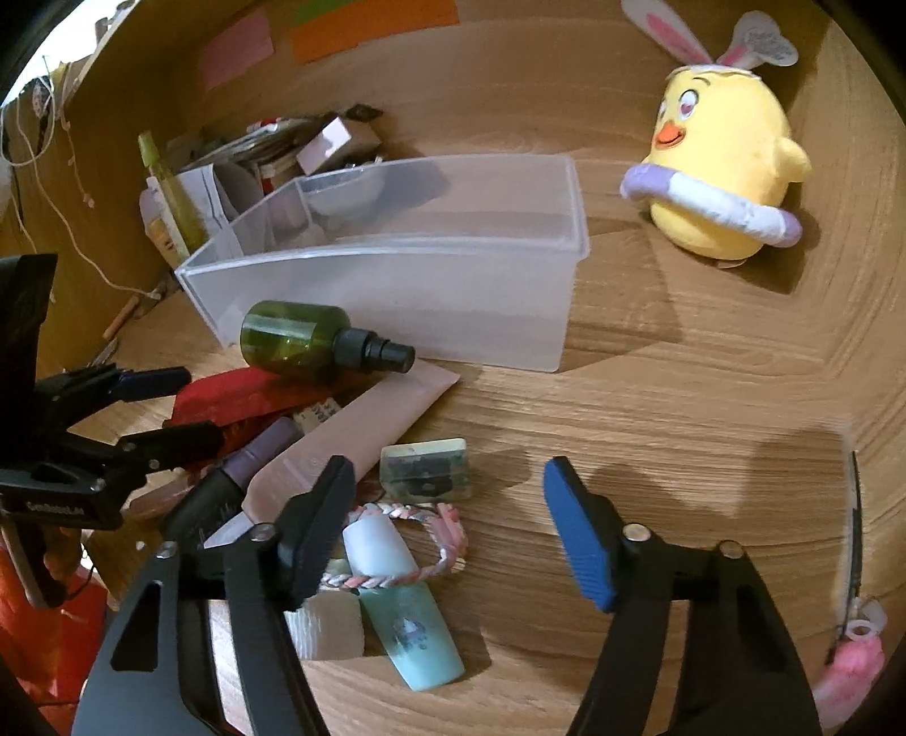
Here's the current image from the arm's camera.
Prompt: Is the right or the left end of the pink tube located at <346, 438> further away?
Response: right

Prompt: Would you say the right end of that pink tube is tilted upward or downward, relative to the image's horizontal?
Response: up

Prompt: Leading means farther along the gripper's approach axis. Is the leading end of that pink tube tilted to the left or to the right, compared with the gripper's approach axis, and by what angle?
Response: right by 46 degrees

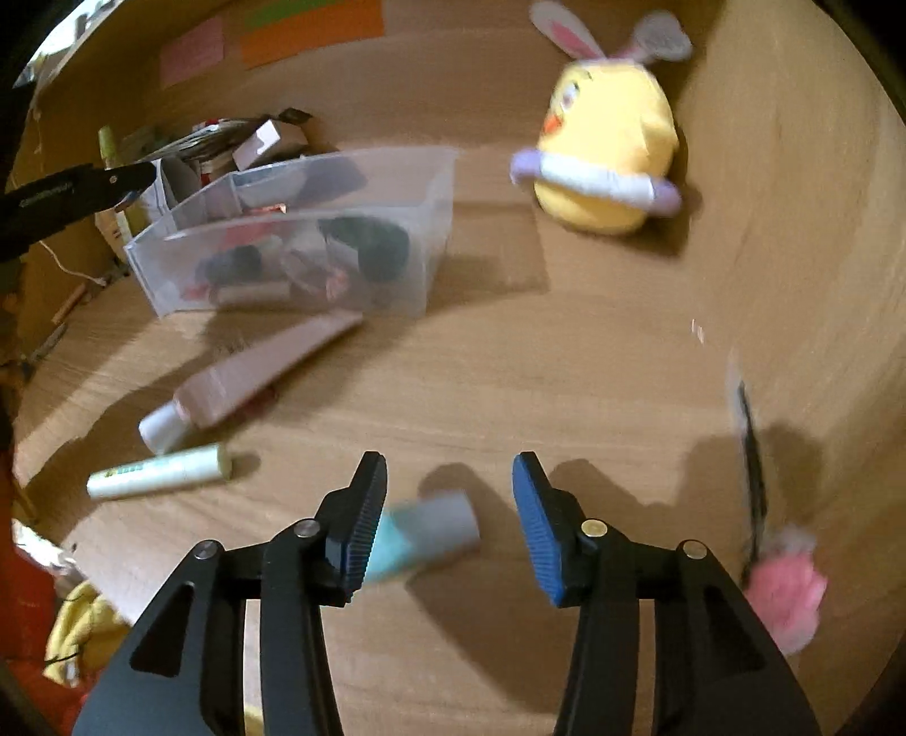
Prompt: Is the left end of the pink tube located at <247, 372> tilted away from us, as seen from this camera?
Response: no

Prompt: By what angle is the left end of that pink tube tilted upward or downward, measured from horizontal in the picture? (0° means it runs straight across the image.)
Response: down by 32 degrees

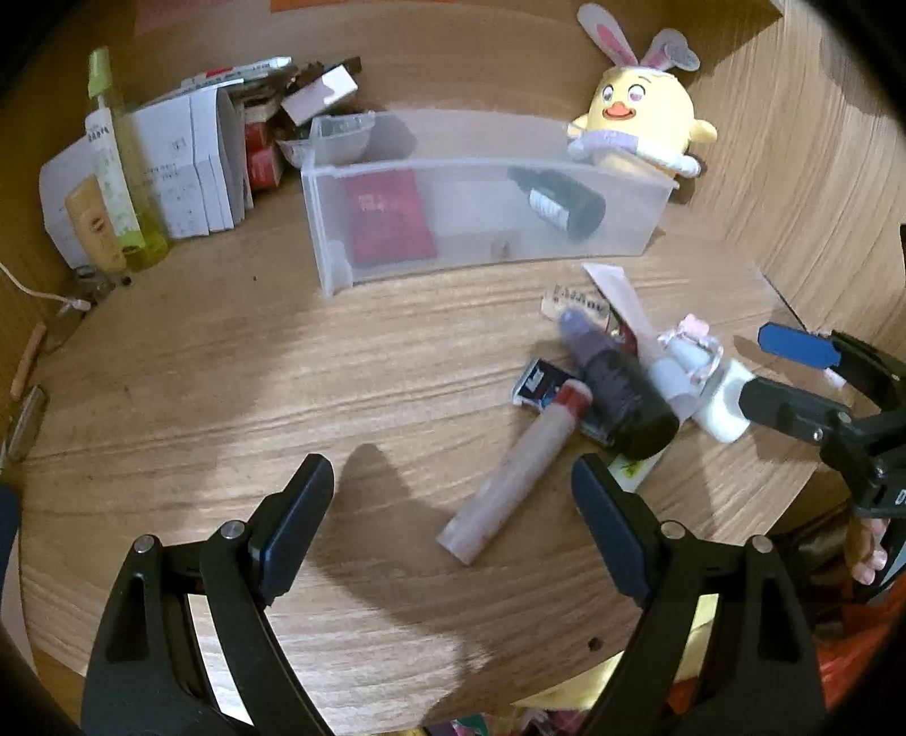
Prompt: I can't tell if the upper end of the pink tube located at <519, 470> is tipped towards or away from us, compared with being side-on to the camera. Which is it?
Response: away

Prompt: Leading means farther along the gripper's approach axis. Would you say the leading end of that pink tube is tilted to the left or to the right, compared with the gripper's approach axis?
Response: right

